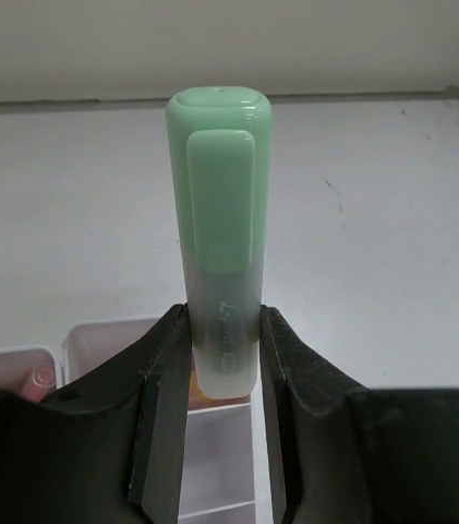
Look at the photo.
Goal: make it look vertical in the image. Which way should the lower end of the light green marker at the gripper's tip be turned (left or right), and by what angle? turn it 1 deg left
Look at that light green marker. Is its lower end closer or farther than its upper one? farther
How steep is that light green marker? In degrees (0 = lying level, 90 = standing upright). 66 deg
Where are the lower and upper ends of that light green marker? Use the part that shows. (225, 398) and (217, 87)
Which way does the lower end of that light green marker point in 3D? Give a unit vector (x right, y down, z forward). (0.01, 0.73, 0.68)
